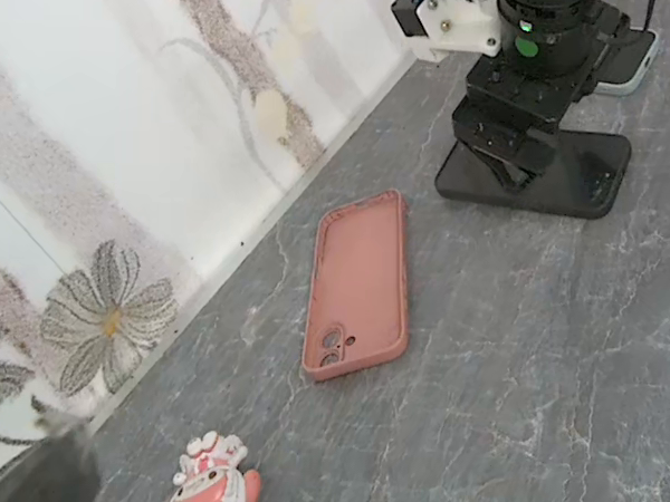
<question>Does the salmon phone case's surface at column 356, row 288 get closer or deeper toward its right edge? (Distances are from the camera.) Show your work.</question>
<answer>Normal (right, down, forward): [-0.44, -0.64, -0.63]
Result: closer</answer>
